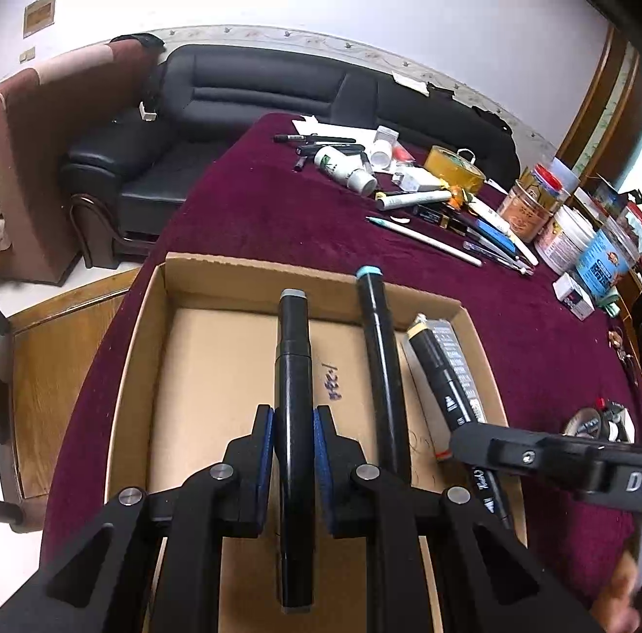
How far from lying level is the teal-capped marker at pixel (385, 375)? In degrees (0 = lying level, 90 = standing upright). 13°
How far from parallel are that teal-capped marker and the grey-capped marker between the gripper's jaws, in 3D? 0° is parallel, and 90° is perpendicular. 15°
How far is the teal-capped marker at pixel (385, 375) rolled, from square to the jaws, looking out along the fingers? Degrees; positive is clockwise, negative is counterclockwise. -4
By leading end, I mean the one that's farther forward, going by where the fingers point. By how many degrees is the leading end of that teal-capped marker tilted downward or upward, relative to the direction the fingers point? Up by 56°
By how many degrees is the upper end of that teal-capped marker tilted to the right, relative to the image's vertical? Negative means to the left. -7
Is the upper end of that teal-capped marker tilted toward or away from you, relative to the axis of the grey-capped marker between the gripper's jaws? Toward
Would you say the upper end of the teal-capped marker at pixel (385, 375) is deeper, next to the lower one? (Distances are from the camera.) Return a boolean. True
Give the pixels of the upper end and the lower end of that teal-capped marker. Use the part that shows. (367, 265) and (395, 485)
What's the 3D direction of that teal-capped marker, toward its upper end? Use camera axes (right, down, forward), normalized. x=-0.09, y=-0.92, z=0.37
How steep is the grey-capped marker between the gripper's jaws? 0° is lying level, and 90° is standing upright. 1°
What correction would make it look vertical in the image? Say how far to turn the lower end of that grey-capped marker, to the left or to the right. Turn it left by 1°
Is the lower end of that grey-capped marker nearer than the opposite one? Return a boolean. True
